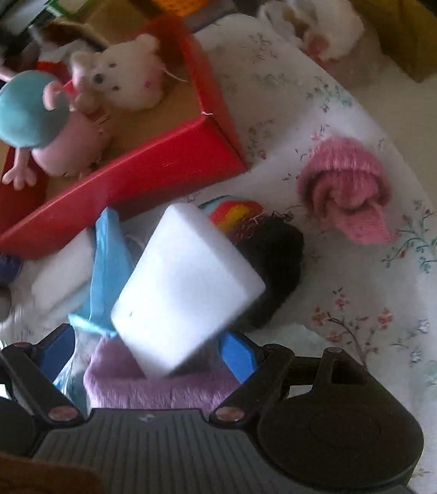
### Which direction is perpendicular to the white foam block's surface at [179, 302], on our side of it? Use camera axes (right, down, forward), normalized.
[-0.51, 0.12, -0.85]

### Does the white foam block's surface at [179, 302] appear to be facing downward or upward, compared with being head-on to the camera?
Downward.

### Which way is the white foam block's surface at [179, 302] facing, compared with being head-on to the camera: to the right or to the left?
To the left.

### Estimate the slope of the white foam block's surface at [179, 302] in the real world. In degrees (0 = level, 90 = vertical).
23°.

